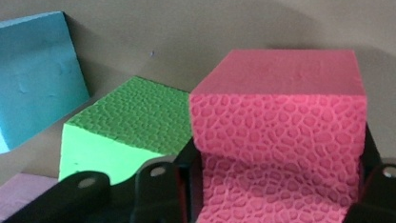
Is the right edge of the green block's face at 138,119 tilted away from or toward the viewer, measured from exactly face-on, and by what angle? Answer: 7° away
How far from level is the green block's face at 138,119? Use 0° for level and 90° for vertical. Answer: 87°
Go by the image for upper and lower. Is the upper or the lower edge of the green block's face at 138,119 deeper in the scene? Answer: upper
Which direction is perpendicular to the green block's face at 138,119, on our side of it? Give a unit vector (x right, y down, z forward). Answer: x=0.14, y=-0.81, z=-0.56
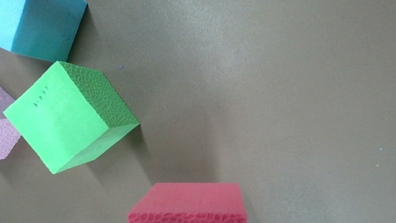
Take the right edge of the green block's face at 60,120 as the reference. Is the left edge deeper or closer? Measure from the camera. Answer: deeper
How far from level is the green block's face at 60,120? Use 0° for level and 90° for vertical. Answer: 1°
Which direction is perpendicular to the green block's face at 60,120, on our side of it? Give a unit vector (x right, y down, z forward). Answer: x=-0.14, y=0.02, z=-0.99
